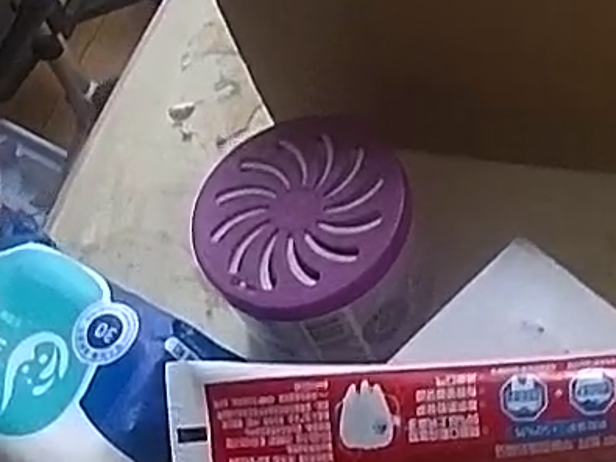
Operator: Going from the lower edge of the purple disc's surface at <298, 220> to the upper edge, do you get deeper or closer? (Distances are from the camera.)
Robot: Deeper.
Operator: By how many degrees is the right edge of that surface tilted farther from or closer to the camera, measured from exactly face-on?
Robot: Closer to the camera by 20°.
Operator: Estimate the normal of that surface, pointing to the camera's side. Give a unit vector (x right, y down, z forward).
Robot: [-0.29, -0.52, -0.80]
